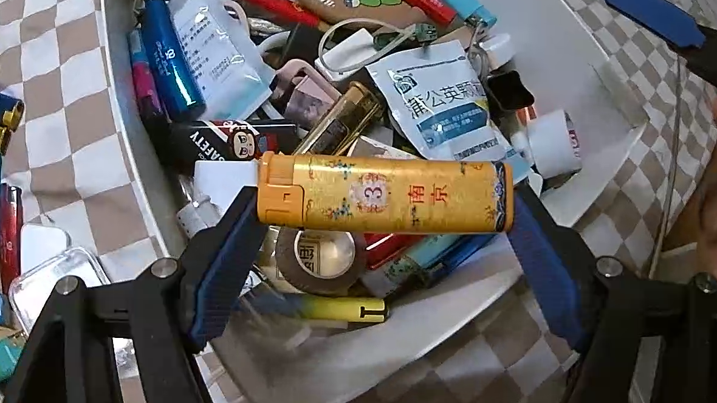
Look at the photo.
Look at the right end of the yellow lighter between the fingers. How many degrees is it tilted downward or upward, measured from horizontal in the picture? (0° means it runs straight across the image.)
2 degrees down

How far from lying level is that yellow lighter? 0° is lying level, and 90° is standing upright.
14 degrees

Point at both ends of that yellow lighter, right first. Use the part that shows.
(513, 199) and (257, 188)

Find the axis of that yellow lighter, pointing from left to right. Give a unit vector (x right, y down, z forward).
x=1.00, y=0.05, z=-0.06

